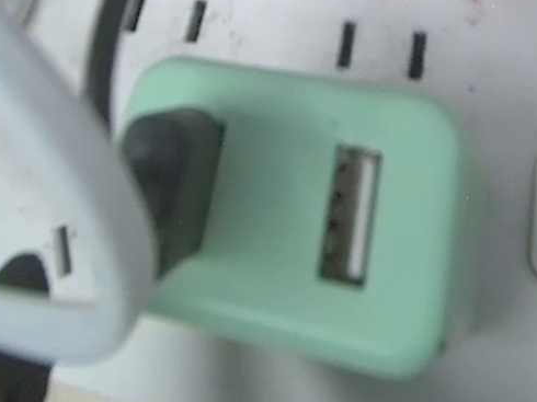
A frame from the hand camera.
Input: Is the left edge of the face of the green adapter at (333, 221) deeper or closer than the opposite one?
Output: Deeper.
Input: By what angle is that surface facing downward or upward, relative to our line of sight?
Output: 0°.
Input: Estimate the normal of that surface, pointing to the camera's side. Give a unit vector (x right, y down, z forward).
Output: [-0.27, -0.02, -0.96]
